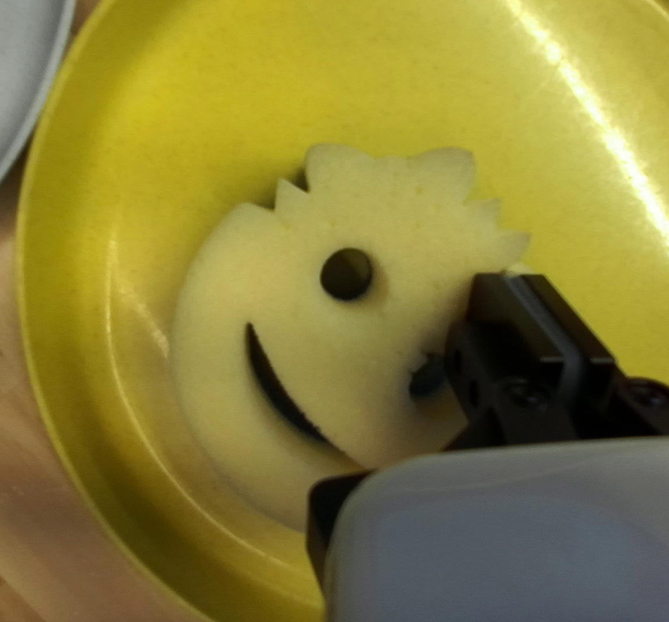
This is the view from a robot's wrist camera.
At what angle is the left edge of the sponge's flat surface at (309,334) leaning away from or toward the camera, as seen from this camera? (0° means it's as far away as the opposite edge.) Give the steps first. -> Normal (right, down, forward): (-0.01, 0.06, -1.00)
Result: away by 3 deg
